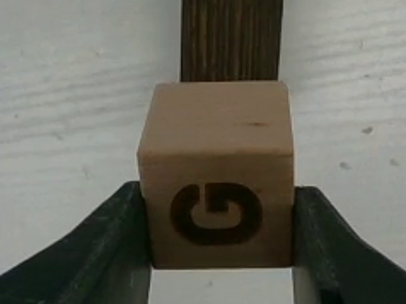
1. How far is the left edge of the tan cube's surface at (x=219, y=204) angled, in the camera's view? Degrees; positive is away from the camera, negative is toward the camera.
1
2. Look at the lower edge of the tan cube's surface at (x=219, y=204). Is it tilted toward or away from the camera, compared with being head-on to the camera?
away
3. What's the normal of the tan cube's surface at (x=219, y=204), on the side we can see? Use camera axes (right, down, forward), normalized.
(-0.03, 0.54, -0.84)
